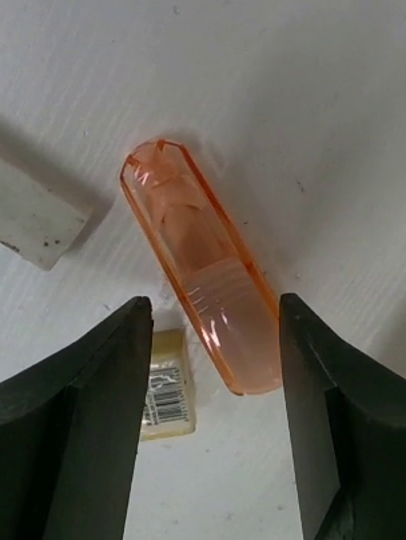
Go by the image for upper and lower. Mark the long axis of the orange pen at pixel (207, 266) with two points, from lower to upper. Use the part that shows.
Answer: (275, 388) and (139, 145)
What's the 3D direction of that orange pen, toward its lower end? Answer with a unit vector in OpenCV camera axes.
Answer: [0.48, 0.86, 0.15]
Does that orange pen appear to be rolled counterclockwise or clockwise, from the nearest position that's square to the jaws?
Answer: Counterclockwise.
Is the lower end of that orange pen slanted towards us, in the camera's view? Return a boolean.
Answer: False
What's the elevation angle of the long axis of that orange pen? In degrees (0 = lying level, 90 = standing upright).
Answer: 15 degrees.
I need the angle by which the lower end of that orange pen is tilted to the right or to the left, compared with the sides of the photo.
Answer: To the right by 29 degrees.
